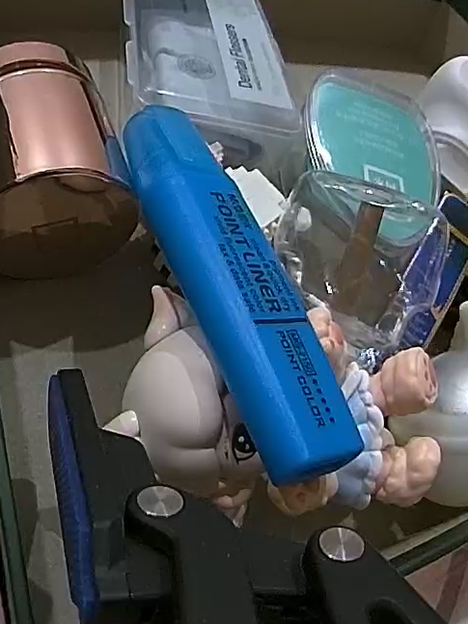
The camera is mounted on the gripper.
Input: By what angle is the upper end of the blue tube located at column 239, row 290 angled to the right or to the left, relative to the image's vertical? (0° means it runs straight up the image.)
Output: To the left by 27 degrees.
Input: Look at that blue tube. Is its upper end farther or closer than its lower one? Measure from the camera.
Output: Farther.
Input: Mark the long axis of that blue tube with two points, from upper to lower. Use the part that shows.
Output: column 139, row 110 and column 324, row 475
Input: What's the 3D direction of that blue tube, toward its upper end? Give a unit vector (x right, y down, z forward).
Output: x=-0.40, y=-0.79, z=0.47
